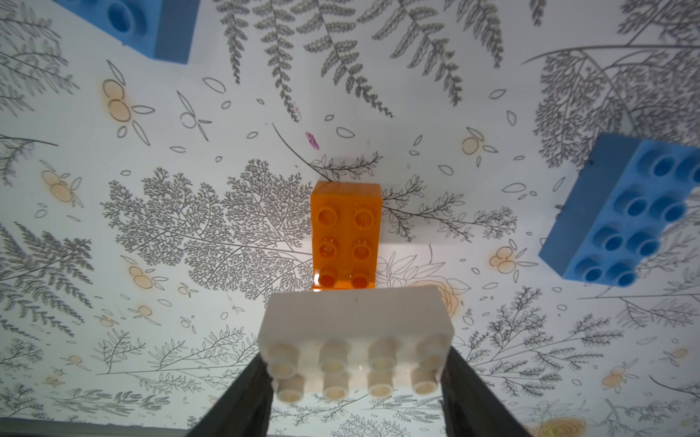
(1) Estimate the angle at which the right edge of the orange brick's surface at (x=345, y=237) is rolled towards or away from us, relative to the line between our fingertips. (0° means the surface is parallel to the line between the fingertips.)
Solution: 1° towards us.
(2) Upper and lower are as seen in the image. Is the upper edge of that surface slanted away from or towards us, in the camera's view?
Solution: Towards us.
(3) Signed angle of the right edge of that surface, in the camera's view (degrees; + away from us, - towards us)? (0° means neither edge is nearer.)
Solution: -4
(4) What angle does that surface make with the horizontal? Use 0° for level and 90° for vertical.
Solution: 0°.
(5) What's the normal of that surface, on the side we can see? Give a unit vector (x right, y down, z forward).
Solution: [-0.04, 0.43, -0.90]
